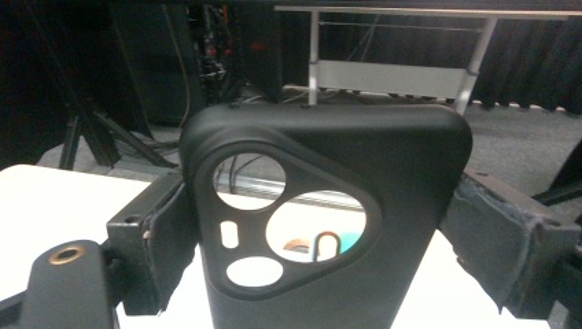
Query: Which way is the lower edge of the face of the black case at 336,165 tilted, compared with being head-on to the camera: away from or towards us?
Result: Away
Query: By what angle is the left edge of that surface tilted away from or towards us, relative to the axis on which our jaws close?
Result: 4° towards
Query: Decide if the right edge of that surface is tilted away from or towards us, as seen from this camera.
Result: Away
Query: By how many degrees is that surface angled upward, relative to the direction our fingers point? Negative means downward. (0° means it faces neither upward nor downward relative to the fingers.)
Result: -7
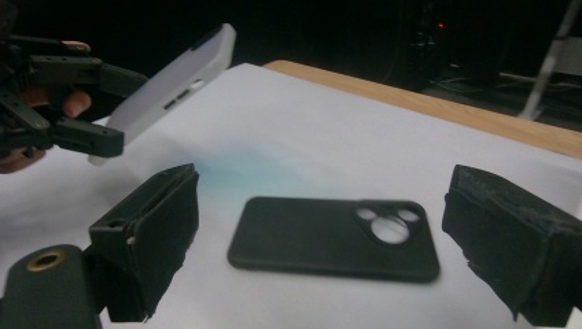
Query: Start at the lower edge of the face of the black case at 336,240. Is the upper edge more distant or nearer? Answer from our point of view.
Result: More distant
